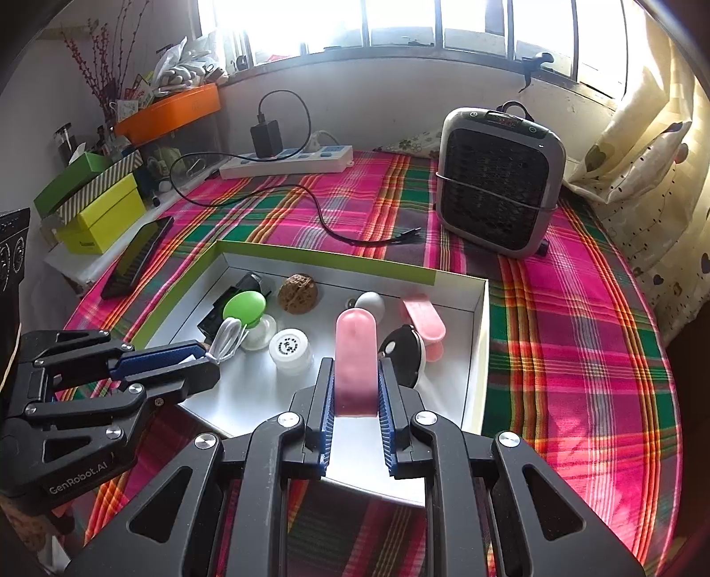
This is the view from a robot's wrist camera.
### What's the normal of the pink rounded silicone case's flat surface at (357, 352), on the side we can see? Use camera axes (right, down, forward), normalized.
(-0.06, -0.60, -0.80)

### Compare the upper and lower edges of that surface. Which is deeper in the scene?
the upper edge

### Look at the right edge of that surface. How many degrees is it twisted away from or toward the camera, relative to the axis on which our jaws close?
4° toward the camera

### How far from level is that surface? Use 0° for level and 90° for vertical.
7°

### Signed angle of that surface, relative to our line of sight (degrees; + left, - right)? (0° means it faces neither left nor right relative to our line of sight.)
3

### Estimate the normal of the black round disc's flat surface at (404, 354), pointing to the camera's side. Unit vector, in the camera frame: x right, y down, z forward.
(-0.85, -0.38, -0.37)

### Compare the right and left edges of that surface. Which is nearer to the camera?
the right edge

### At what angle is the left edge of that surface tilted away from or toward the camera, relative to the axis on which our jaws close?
58° away from the camera

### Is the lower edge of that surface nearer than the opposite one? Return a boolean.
true

